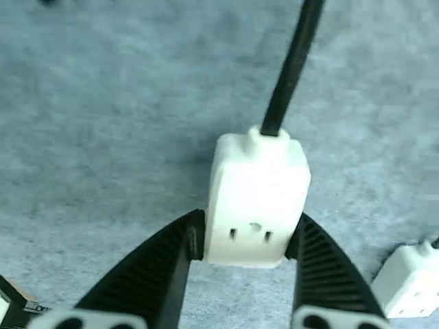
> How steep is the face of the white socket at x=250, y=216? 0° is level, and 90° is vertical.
5 deg
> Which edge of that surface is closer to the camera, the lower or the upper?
upper
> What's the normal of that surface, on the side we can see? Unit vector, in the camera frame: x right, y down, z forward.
x=-0.04, y=0.61, z=-0.79
